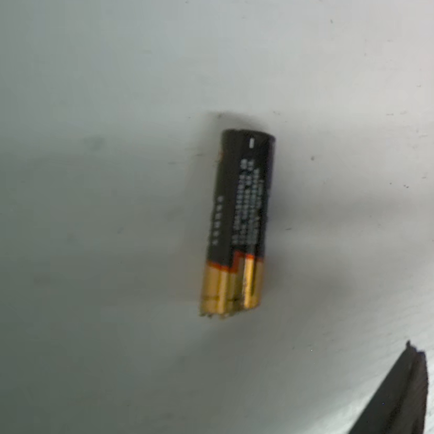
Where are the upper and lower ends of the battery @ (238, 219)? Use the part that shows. (246, 129) and (230, 316)
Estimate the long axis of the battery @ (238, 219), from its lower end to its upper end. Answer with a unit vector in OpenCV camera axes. x=0.04, y=-1.00, z=0.00
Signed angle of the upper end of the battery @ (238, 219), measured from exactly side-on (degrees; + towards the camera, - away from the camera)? 0
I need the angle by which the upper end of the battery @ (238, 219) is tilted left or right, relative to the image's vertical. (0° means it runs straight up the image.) Right by 5°
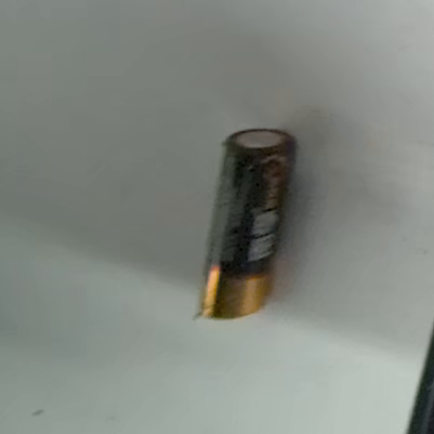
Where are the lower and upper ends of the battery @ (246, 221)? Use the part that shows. (228, 318) and (263, 128)
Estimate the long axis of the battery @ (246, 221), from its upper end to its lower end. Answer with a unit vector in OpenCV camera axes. x=-0.06, y=0.90, z=0.42
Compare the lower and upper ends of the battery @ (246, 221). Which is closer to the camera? Upper
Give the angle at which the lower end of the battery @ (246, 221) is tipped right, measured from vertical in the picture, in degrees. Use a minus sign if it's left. -11
